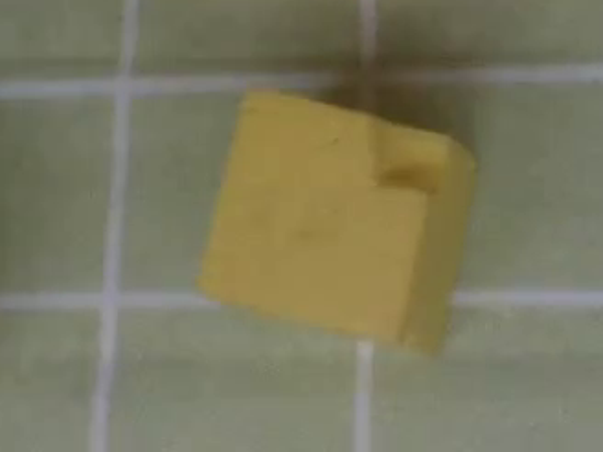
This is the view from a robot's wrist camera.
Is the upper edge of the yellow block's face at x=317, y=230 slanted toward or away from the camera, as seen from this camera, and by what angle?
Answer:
4° away
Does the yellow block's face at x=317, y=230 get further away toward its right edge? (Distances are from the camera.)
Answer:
Nope
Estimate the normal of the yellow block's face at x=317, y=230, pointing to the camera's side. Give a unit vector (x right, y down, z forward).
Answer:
[-0.24, -0.07, -0.97]
